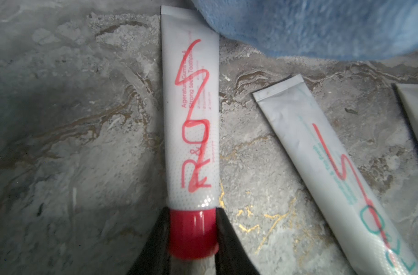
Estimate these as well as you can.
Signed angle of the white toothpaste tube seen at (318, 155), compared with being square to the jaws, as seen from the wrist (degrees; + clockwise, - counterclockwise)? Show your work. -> Ends: upper (273, 80); lower (390, 274)
Axis, lower to upper (right, down, forward): (-0.40, -0.89, 0.21)
Fingers: (-0.08, -0.48, 0.88)
Result: -29
